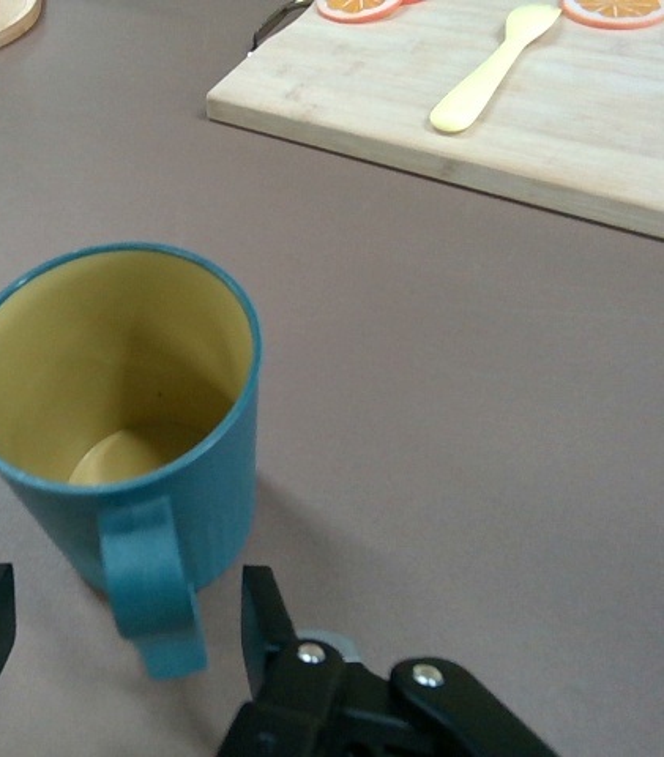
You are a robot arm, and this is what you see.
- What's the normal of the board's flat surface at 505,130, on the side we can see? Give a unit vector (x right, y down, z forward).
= (0.09, -0.58, -0.81)
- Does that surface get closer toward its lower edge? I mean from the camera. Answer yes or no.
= Yes.
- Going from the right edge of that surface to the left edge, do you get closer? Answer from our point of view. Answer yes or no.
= Yes.
